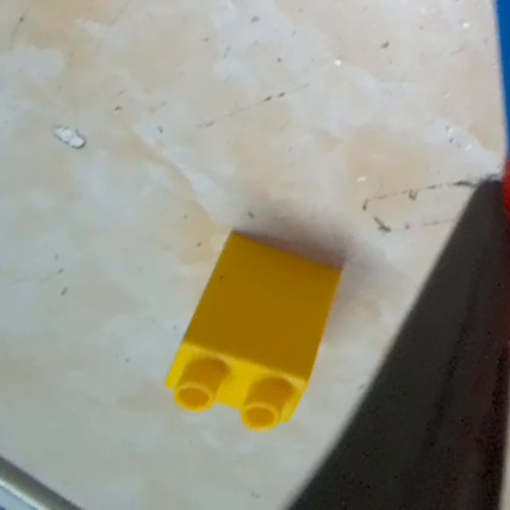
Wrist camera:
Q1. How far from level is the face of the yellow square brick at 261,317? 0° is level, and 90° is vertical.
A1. 89°.

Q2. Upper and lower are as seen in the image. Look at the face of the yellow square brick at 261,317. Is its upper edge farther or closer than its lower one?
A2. Farther.

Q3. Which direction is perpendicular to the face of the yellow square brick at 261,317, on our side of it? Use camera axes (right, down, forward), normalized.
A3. [0.22, -0.55, -0.81]

